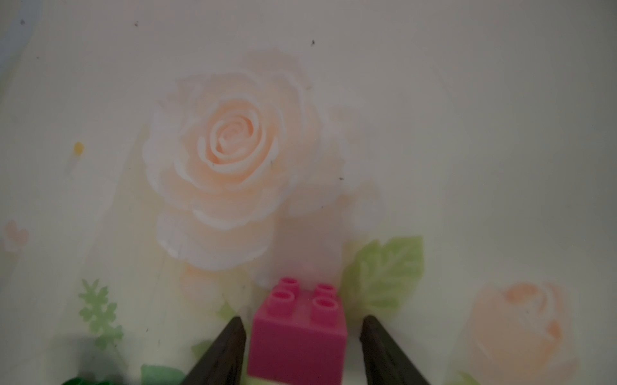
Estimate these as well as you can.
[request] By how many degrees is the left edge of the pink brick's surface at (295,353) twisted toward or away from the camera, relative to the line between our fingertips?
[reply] 8 degrees away from the camera
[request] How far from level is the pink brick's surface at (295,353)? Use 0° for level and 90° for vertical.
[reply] 6 degrees
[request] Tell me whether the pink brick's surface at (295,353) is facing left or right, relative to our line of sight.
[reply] left
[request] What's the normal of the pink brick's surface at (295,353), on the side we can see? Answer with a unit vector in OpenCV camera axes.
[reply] x=-0.11, y=-0.14, z=-0.98
